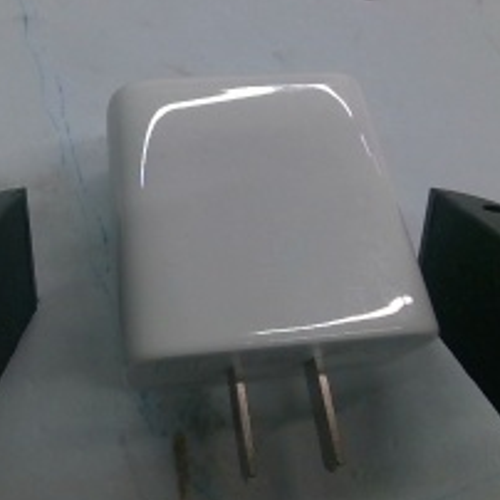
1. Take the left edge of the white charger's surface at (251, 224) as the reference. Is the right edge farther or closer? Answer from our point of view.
farther
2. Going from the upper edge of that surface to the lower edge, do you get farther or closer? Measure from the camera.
closer
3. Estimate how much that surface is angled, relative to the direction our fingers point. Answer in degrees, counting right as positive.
3
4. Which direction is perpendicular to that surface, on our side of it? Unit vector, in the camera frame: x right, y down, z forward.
x=0.16, y=-0.39, z=-0.91
